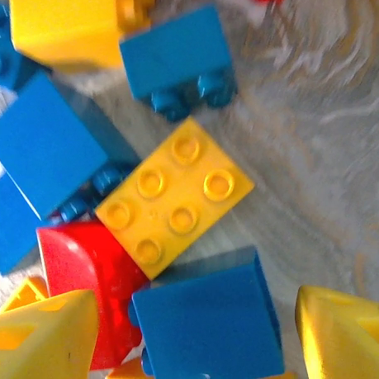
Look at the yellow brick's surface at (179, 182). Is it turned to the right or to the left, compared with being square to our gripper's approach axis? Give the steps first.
Normal (right, down, forward): x=-0.21, y=0.02, z=-0.98
Fingers: x=0.01, y=-0.45, z=0.89
Result: Left
